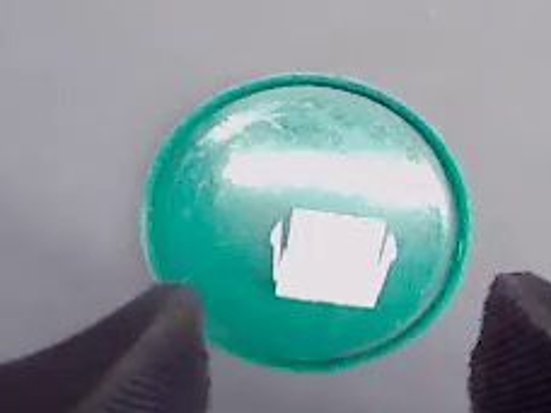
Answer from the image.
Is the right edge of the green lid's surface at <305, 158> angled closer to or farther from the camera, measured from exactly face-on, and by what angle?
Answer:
Closer to the camera by 1 deg
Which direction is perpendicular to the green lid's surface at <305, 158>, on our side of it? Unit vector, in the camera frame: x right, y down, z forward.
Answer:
[-0.07, 0.07, -1.00]
